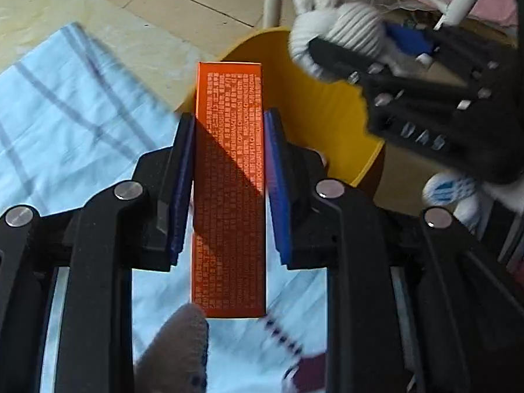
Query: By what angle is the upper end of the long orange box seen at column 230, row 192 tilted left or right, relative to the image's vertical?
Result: 1° left.
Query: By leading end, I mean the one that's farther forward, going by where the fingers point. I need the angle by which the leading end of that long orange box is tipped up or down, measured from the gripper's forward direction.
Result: 42° up.
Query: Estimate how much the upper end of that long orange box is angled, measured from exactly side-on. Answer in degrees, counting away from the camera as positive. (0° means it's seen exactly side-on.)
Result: 9
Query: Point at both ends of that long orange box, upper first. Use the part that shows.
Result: column 229, row 62 and column 231, row 318
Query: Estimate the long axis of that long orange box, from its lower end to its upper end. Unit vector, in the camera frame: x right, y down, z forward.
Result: x=-0.04, y=-0.99, z=0.12
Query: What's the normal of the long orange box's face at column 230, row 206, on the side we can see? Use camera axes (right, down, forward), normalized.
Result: x=0.13, y=-0.13, z=-0.98
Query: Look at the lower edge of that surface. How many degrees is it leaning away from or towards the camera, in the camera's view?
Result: 6° towards the camera.
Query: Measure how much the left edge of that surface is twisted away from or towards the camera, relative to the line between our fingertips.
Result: 2° towards the camera.
